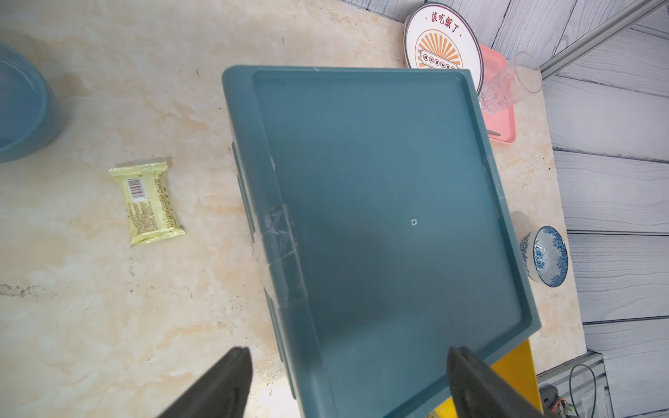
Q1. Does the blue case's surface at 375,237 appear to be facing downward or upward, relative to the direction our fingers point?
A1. Upward

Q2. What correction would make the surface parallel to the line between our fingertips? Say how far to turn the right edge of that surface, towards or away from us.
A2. Turn it 23° towards us

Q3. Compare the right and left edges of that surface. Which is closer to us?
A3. The left edge

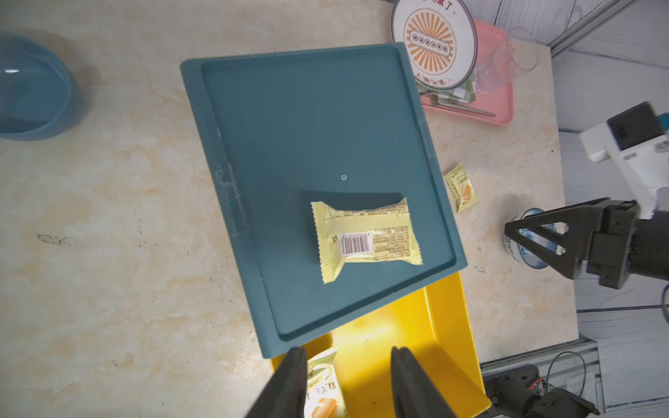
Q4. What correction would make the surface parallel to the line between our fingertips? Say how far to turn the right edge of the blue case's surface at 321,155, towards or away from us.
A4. Turn it 16° towards us

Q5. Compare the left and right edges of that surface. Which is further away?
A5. The right edge

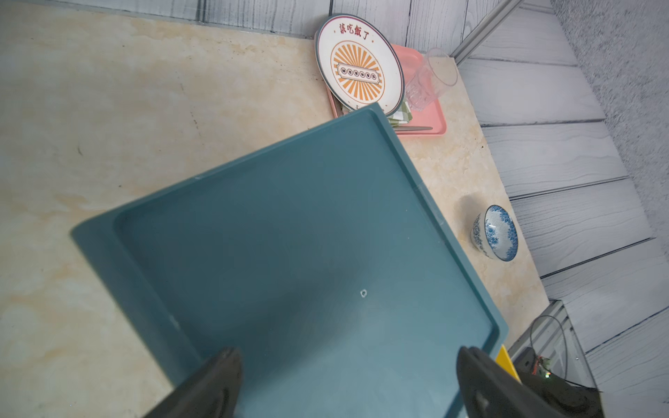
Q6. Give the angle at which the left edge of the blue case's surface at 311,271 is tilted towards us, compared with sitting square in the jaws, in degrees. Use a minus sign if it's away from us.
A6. 27

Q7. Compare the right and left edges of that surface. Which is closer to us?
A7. The left edge

